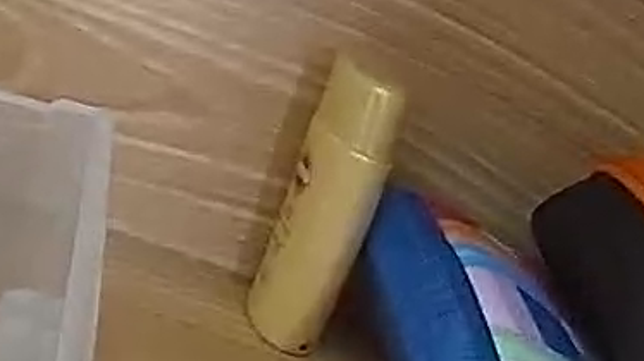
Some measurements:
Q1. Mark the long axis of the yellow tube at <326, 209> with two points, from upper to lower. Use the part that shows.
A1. <376, 70> and <270, 346>

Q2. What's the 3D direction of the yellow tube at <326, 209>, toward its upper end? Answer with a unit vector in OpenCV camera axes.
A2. [0.39, -0.88, -0.28]

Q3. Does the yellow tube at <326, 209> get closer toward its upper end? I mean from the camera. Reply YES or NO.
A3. YES

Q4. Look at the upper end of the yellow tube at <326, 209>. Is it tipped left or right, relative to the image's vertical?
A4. Right

